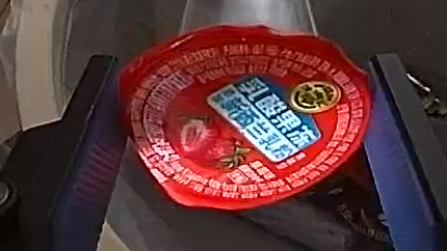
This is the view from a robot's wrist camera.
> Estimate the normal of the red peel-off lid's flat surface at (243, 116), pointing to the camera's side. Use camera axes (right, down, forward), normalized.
x=0.00, y=0.67, z=-0.74
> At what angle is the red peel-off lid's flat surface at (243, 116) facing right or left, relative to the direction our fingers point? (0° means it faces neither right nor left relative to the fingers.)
1 degree right.
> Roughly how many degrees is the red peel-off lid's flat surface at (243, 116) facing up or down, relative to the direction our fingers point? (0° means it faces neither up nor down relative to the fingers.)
7 degrees down.
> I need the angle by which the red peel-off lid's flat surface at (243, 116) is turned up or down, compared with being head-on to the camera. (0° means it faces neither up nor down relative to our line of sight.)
41 degrees down.
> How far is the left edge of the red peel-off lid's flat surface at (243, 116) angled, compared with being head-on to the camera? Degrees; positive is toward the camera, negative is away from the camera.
2
